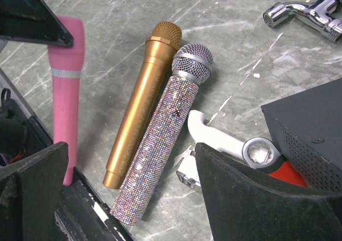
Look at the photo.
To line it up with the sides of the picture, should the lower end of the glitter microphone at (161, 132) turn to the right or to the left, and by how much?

turn it 25 degrees to the right

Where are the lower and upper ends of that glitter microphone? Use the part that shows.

(121, 221) and (201, 44)

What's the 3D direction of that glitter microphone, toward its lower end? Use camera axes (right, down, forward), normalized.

[-0.41, 0.91, -0.06]

